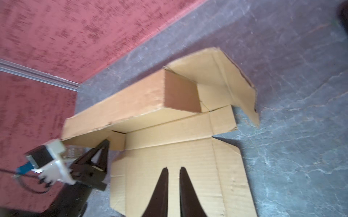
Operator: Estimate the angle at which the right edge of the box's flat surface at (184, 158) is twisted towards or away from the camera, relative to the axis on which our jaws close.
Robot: 33 degrees towards
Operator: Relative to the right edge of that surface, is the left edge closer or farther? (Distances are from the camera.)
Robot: farther
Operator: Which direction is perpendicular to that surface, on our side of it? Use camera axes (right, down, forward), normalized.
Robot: [-0.52, -0.20, -0.83]
